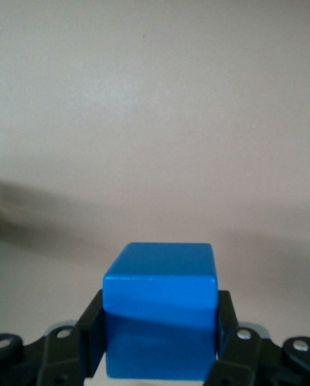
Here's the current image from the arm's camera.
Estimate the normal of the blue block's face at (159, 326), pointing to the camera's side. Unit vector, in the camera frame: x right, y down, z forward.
(-0.14, 0.10, -0.99)
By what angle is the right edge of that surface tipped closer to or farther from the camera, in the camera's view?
7 degrees closer
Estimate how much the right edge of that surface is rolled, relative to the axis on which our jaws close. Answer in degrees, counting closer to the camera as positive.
3
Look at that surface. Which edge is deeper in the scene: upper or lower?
Lower
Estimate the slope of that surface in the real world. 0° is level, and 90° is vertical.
9 degrees
